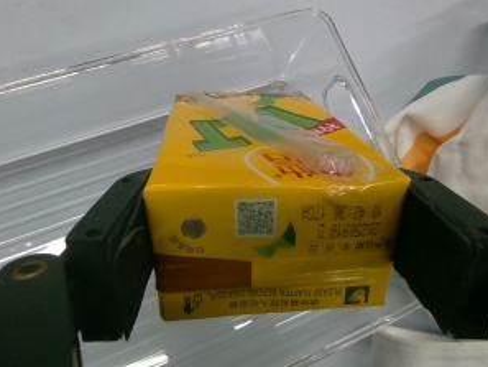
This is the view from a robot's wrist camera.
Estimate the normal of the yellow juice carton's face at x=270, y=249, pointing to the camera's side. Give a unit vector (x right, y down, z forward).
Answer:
x=0.07, y=0.34, z=-0.94
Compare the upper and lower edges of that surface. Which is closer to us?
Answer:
The upper edge.
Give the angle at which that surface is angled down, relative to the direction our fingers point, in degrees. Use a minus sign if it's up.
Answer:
1
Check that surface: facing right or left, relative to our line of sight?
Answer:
Right.
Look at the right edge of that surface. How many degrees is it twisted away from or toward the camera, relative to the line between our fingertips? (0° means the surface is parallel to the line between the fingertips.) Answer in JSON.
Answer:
{"direction": "away", "degrees": 3}
